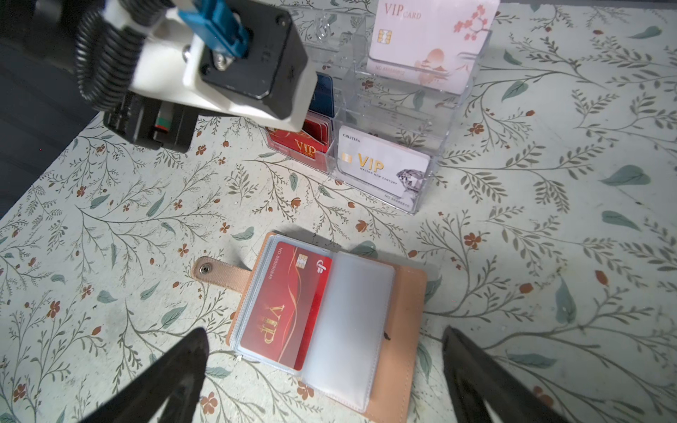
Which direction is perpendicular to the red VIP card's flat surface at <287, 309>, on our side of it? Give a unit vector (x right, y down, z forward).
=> (0.00, -0.36, -0.93)
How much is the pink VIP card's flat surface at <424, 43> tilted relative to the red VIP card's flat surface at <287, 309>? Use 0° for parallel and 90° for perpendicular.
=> 57 degrees
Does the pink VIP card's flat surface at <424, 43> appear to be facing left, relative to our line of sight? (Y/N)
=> Y
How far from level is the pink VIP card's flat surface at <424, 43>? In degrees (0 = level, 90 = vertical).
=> 52 degrees
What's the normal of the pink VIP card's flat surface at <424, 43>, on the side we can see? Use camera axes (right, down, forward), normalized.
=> (-0.54, 0.40, -0.74)
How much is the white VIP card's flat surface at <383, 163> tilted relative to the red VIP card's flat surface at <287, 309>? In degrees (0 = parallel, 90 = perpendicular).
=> 68 degrees
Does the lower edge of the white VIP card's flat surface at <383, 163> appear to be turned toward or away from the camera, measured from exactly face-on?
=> away from the camera
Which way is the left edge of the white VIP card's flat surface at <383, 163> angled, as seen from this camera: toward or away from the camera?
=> away from the camera
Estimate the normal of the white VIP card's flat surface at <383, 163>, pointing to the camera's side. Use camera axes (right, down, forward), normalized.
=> (-0.55, 0.56, -0.62)
